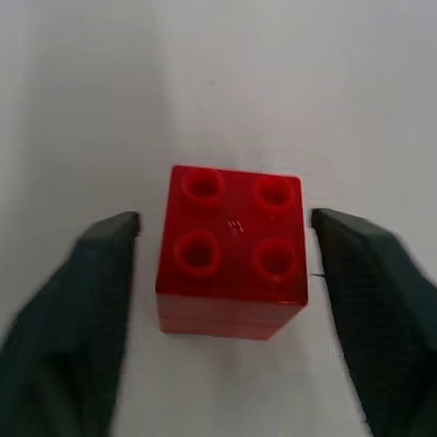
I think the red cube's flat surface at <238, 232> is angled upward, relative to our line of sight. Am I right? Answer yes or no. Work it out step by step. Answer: Normal (right, down, forward): x=0.08, y=-0.37, z=-0.93
Result: yes
